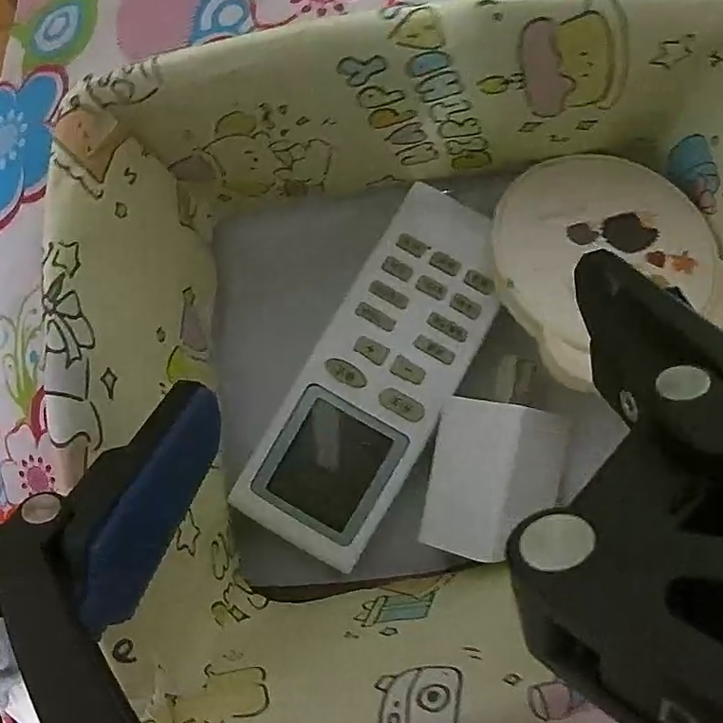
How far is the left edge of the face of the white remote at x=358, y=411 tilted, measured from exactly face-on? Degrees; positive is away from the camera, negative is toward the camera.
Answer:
6
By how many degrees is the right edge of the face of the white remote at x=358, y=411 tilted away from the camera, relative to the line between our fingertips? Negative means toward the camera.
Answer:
1
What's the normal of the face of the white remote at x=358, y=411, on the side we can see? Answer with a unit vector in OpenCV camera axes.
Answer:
x=-0.10, y=-0.08, z=-0.99
